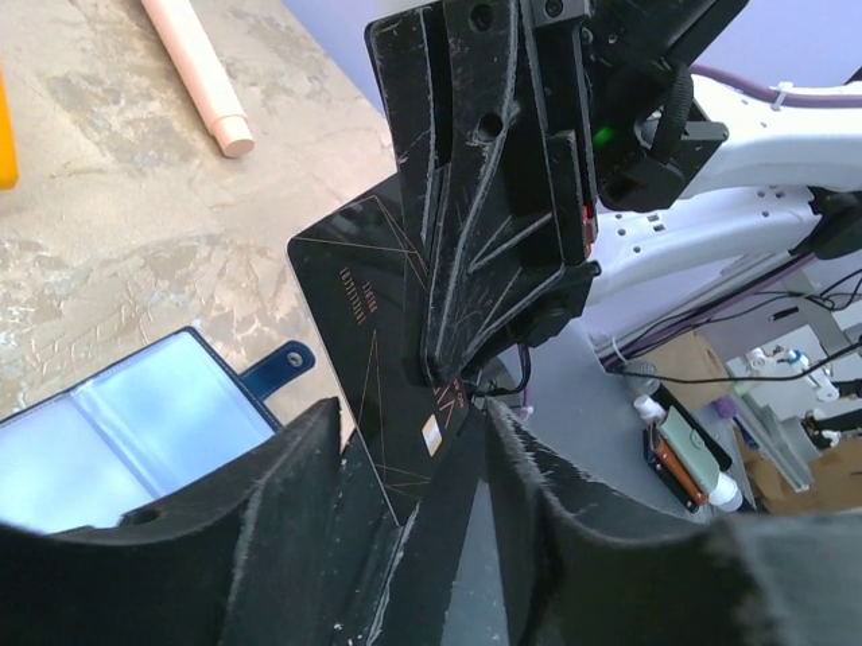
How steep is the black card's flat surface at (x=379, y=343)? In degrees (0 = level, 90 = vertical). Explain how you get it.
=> Normal (right, down, forward): [0.87, -0.02, -0.50]
Up: [0.68, -0.50, -0.53]
Result: 30°
